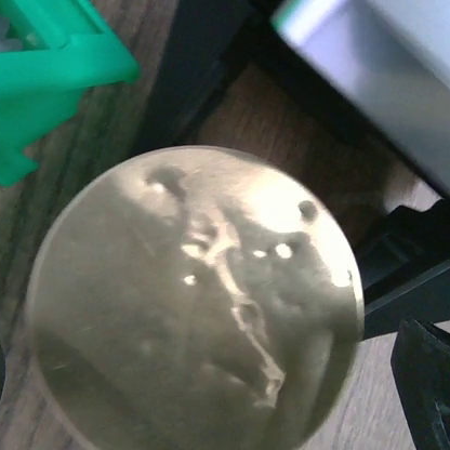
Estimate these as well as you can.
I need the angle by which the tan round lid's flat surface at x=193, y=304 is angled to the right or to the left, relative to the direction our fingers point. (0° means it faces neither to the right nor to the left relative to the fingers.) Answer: 6° right
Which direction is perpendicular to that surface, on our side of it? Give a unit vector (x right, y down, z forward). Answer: (0.15, -0.05, -0.99)
